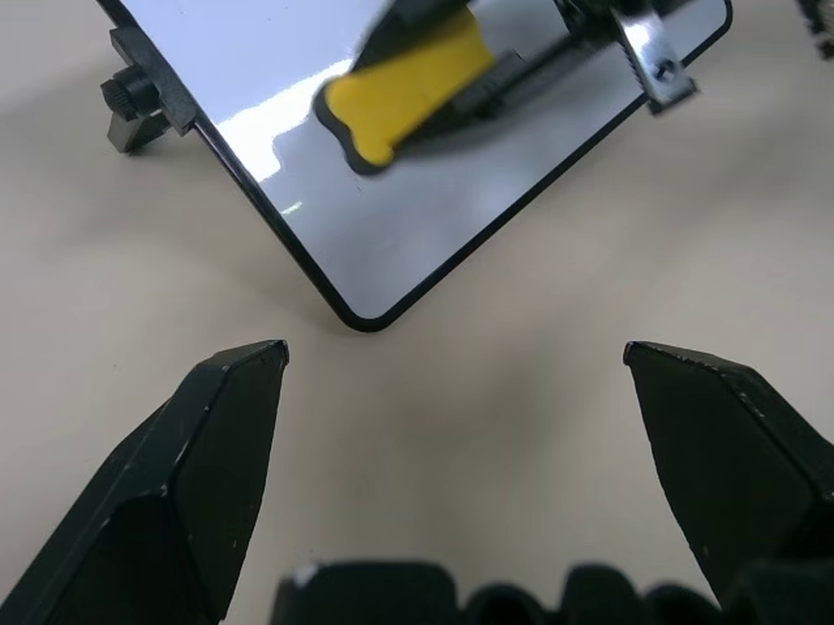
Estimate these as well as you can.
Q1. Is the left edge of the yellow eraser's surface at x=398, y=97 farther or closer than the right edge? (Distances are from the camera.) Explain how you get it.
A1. Normal (right, down, forward): (0.26, 0.17, -0.95)
Result: closer

